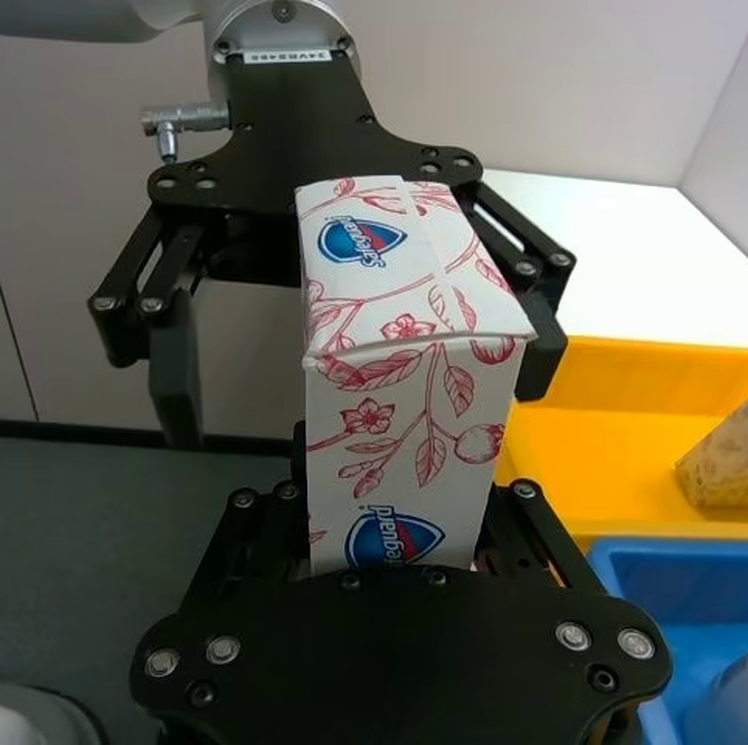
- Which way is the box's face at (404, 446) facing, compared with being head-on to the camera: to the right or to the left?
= right
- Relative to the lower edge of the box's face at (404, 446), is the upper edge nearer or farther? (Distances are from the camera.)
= nearer
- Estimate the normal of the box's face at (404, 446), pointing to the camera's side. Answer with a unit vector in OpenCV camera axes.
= [0.14, 0.60, -0.78]
